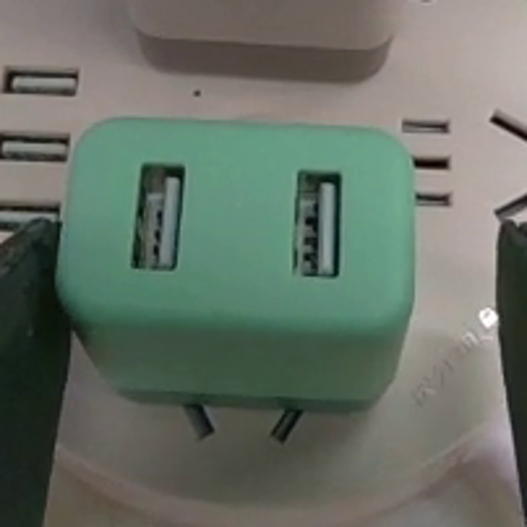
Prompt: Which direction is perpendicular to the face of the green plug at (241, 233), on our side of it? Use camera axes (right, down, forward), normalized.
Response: [-0.03, -0.26, -0.96]

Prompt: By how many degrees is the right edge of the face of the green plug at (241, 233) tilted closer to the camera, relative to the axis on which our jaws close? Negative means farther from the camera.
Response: 1

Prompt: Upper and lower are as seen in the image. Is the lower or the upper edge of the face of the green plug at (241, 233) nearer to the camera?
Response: the lower edge

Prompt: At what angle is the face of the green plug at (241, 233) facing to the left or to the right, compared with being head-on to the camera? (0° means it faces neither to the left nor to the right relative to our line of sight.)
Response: 3° to the left

